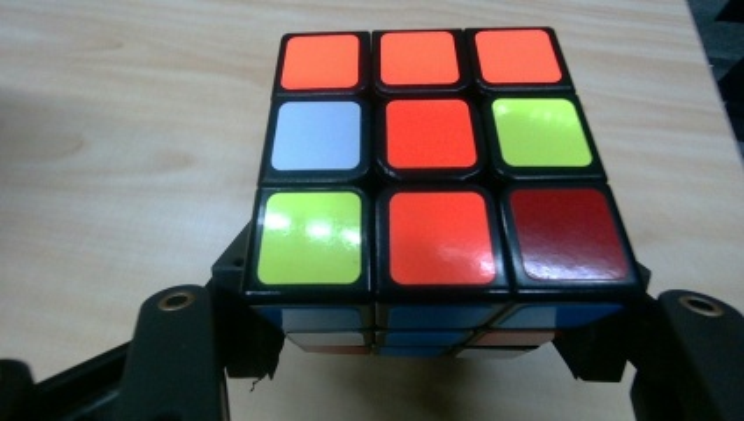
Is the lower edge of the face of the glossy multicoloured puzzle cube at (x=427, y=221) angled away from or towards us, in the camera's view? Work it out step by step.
Normal (right, down, forward): [-0.04, -0.43, -0.90]
Result: Towards.
